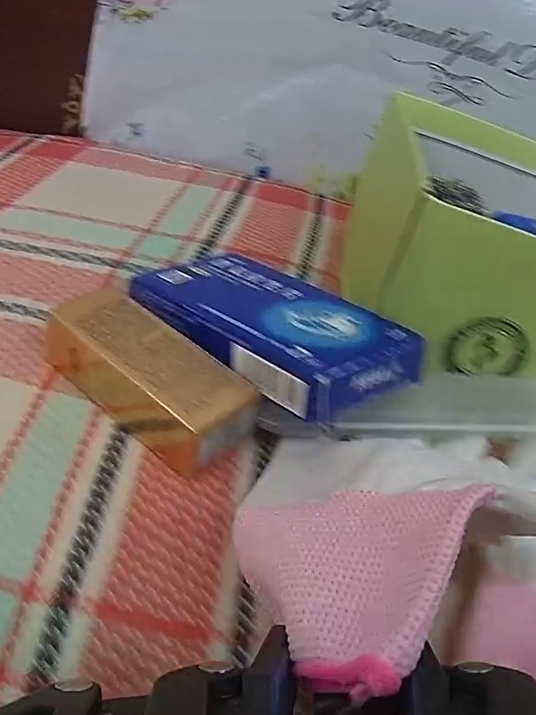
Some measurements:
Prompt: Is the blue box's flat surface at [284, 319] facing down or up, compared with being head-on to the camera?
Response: Up.

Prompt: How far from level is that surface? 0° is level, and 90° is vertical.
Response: 11 deg.

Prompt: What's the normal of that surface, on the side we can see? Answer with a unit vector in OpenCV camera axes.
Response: x=0.06, y=-0.85, z=-0.52

